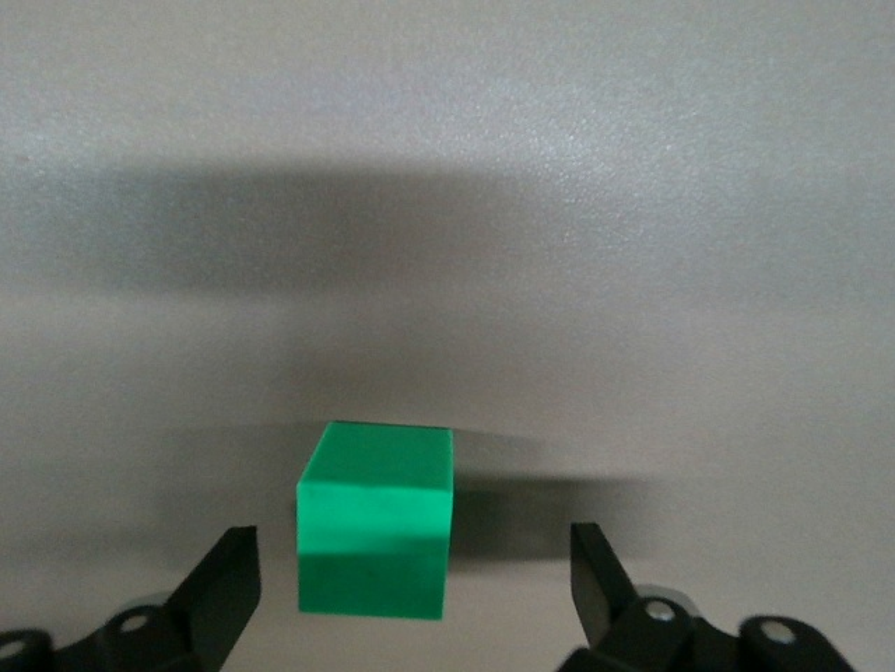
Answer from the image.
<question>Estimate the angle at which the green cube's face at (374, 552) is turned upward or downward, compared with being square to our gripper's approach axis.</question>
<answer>downward by 6 degrees</answer>
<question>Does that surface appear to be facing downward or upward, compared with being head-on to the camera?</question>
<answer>downward</answer>
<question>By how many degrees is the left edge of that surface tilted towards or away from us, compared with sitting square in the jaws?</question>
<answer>away from us by 1 degree</answer>
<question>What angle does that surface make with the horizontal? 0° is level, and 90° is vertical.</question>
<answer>3 degrees</answer>
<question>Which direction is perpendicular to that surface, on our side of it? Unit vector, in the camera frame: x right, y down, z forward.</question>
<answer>x=-0.01, y=0.22, z=-0.98</answer>
